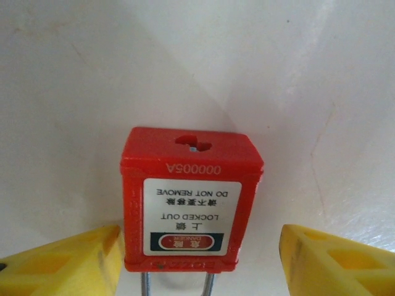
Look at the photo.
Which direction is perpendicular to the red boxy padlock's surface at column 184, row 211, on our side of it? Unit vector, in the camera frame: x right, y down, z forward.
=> [0.10, 0.45, -0.89]
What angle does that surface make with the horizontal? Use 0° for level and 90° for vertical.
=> 1 degree
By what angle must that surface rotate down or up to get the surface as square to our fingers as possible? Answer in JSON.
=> {"turn": "up", "degrees": 1}
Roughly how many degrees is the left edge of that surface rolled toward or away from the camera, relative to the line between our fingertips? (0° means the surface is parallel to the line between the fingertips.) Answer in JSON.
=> {"direction": "toward", "degrees": 6}
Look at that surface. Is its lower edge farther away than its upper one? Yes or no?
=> yes
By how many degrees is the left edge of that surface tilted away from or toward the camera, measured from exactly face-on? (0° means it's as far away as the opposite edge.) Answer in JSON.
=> {"direction": "toward", "degrees": 4}
